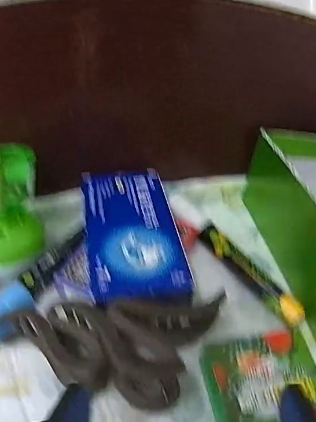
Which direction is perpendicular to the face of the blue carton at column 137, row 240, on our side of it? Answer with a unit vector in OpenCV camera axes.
(0.09, -0.78, -0.62)
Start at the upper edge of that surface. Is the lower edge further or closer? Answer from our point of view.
Closer
